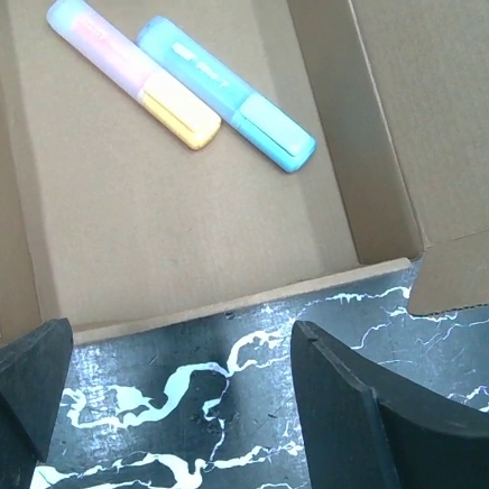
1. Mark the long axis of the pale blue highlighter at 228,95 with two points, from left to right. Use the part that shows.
144,26 and 306,160
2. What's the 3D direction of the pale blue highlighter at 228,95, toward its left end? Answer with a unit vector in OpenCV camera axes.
(-0.75, -0.65, 0.07)
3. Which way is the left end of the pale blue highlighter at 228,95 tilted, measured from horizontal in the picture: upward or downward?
up
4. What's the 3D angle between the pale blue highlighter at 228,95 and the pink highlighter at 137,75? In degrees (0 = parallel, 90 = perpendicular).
1 degree
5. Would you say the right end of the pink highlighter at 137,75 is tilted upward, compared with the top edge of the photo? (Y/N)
N
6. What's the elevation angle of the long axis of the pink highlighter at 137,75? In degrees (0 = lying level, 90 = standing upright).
1 degree
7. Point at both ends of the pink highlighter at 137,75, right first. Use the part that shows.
212,137 and 52,5
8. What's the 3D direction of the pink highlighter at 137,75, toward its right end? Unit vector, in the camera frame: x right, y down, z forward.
(0.76, 0.65, -0.07)
